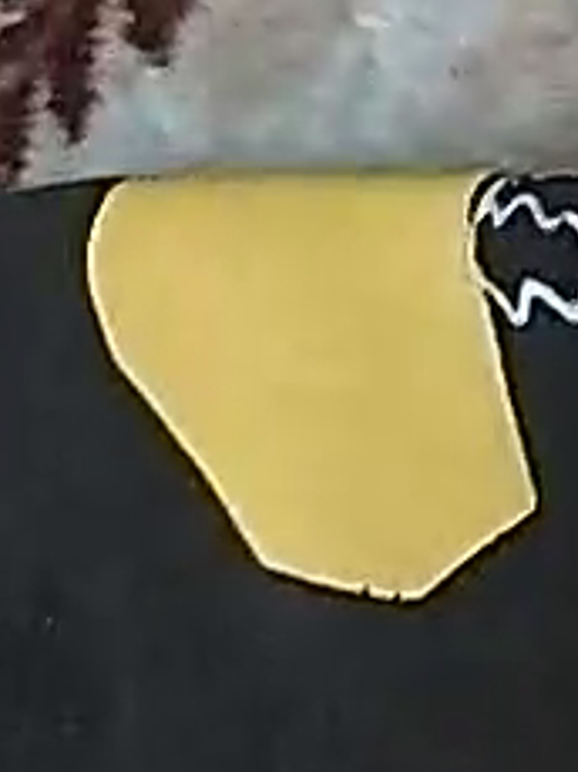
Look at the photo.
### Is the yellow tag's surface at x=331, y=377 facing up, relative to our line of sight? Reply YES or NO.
YES

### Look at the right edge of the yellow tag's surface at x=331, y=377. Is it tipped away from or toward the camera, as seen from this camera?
toward

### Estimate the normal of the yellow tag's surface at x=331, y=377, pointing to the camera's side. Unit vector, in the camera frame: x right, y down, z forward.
x=-0.66, y=-0.31, z=-0.69

